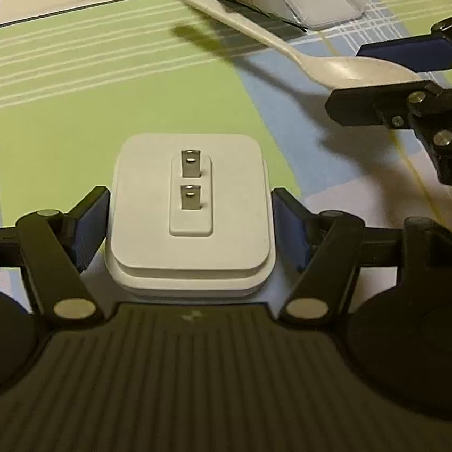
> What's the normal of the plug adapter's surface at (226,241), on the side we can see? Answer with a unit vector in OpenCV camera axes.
x=0.08, y=-0.35, z=-0.93
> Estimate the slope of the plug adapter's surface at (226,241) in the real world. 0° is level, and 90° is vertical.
4°
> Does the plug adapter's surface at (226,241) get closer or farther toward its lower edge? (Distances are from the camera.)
closer
